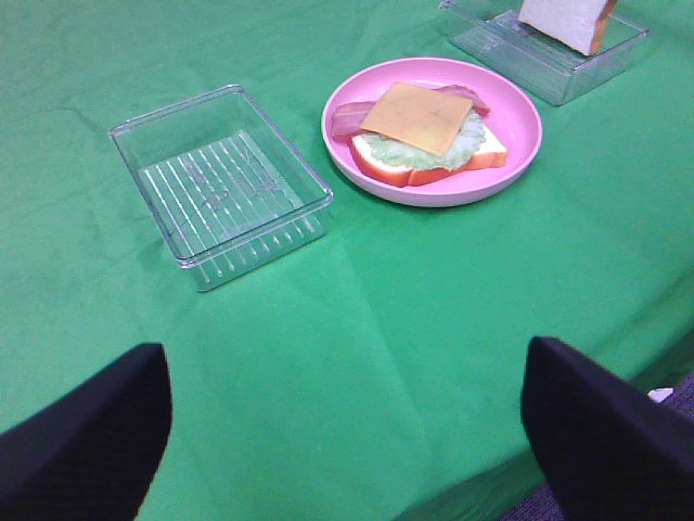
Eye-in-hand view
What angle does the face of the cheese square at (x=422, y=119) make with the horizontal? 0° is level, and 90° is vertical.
2°
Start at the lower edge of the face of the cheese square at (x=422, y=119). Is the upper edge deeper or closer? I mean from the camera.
deeper
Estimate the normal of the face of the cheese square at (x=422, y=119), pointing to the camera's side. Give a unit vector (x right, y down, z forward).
(-0.03, -0.58, -0.81)
